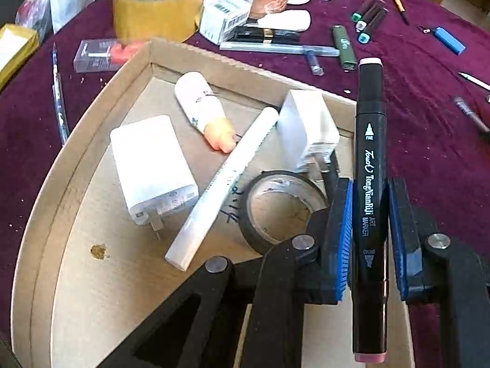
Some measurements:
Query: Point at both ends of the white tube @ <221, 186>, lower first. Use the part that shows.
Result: <174, 266> and <274, 108>
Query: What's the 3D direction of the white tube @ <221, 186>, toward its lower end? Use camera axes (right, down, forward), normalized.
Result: x=-0.47, y=0.75, z=-0.47
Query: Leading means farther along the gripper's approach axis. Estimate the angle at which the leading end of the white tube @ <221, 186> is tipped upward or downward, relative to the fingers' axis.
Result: 21° up
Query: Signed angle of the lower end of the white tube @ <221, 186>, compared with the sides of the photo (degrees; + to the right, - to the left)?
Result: -33
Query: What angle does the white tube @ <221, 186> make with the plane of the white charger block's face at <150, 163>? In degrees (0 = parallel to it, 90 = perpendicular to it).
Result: 1°
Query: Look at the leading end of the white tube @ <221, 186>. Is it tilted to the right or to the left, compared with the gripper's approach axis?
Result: Right
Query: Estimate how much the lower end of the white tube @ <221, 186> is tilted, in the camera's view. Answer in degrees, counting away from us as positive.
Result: -28
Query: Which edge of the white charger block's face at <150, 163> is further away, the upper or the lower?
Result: Upper
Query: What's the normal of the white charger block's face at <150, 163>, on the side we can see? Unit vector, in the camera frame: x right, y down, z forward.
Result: x=0.12, y=-0.45, z=-0.89
